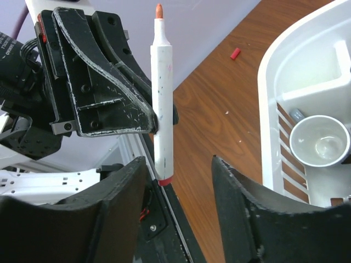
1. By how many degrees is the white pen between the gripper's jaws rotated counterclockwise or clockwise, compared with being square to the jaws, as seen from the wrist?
Counterclockwise by 1°.
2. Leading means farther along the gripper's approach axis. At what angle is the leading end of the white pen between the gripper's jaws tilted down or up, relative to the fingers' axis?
Up by 59°.
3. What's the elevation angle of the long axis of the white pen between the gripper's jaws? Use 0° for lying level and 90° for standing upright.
38°.
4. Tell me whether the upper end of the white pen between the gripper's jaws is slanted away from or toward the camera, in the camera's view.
Toward.
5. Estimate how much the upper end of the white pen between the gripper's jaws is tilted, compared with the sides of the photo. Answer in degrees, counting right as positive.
-2
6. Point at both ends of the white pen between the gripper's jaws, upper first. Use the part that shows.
(159, 4) and (166, 185)
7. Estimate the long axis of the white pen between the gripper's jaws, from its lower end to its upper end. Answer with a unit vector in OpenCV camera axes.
[-0.02, -0.95, -0.32]
